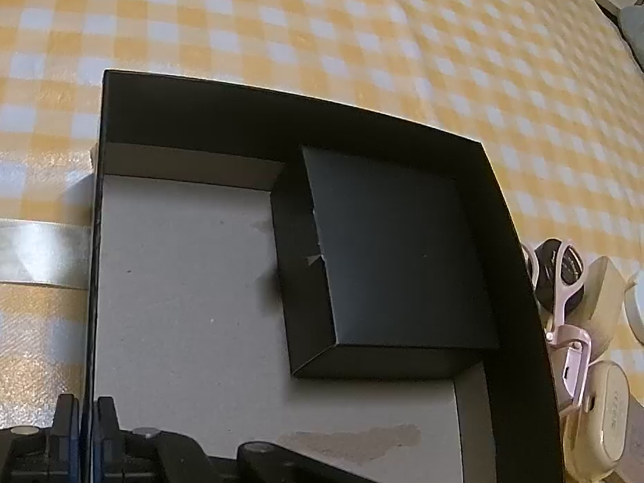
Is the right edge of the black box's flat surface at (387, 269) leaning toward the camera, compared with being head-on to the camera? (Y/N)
N
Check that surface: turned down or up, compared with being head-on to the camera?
Up.
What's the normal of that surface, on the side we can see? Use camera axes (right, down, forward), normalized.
x=0.42, y=-0.49, z=-0.76
